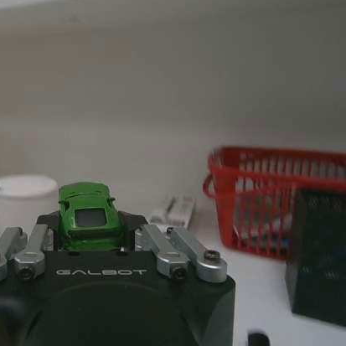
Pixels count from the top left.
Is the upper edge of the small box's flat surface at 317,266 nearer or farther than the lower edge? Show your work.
Normal (right, down, forward): [-0.20, 0.24, -0.95]
Result: nearer
